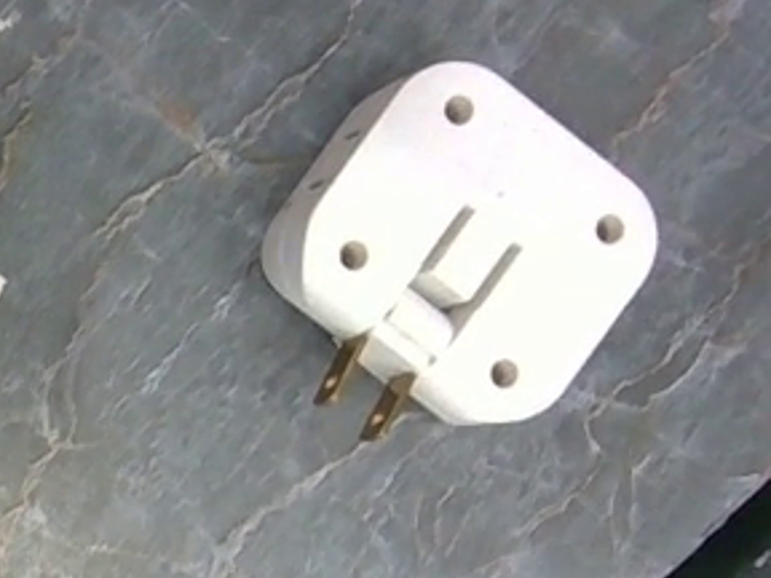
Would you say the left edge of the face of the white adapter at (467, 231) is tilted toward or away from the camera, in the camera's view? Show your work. Normal (right, down, forward): (0.55, -0.10, -0.83)
Result: toward the camera
